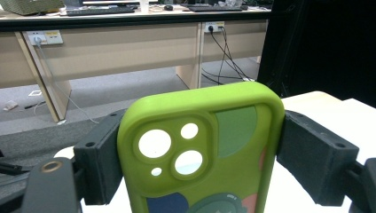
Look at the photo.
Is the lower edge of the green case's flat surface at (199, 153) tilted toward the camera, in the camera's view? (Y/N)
N
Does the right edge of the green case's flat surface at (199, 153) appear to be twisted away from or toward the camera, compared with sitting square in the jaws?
Away
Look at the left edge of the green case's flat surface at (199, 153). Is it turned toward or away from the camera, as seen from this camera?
Toward
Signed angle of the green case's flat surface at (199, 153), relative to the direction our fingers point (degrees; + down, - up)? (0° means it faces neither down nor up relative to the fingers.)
2
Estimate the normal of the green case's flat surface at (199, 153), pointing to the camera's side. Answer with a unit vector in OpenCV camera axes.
(0.21, 0.34, -0.92)
